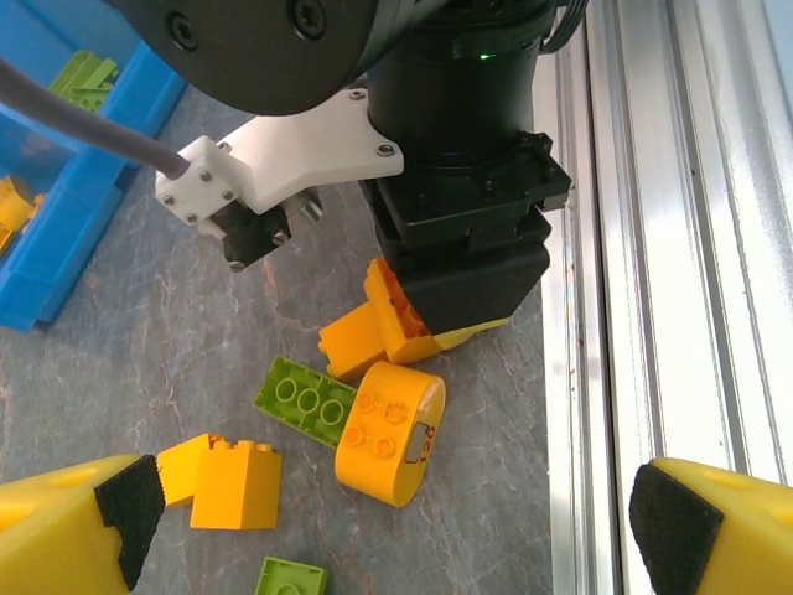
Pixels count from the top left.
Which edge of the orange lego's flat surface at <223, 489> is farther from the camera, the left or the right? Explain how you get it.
Normal (right, down, forward): (-0.34, -0.37, -0.87)
Result: left
